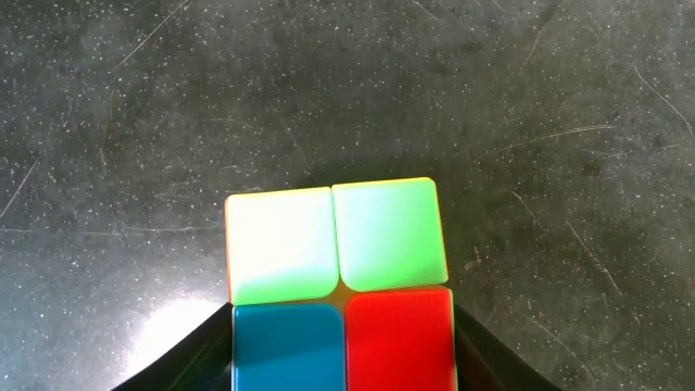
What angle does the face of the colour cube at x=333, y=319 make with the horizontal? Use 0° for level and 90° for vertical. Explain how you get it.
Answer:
Normal (right, down, forward): x=0.07, y=-0.17, z=-0.98
Up: x=0.05, y=-0.15, z=-0.99
Result: 2 deg
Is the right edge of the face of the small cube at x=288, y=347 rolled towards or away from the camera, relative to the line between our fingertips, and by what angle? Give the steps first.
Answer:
Normal (right, down, forward): x=0.05, y=-0.12, z=-0.99
Line between the fingertips: x=1.00, y=0.02, z=0.00
Result: Away from the camera by 3 deg
